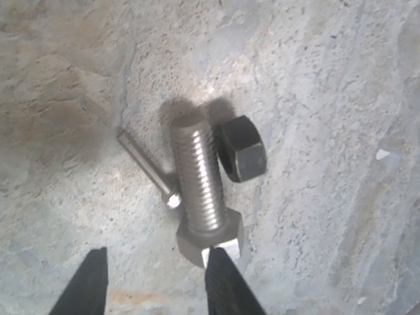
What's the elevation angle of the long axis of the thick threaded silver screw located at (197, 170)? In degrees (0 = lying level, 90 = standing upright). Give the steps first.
Ends: upper (187, 113); lower (209, 233)
Axis, lower to upper (right, down, forward): (-0.16, -0.88, -0.45)
Up: (0.33, 0.48, -0.81)
Result: 6 degrees
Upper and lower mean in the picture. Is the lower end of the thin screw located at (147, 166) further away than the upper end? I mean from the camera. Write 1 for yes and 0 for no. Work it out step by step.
Ends: lower (180, 204); upper (116, 130)
Axis, upper to lower (right, down, forward): (0.55, 0.66, 0.52)
Result: 1
